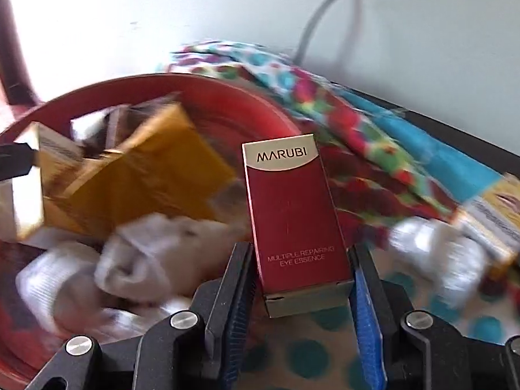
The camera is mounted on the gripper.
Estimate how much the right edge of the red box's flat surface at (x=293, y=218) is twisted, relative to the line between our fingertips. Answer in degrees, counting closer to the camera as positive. 1
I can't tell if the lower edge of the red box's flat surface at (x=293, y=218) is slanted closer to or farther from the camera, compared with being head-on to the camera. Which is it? closer
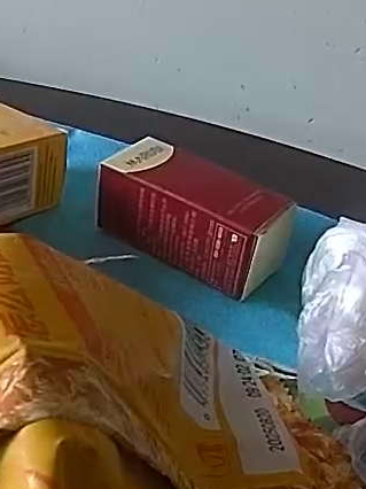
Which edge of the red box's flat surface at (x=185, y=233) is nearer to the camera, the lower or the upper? upper
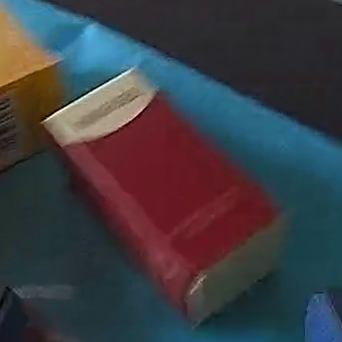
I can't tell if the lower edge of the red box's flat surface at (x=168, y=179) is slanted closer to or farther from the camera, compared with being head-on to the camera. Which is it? closer
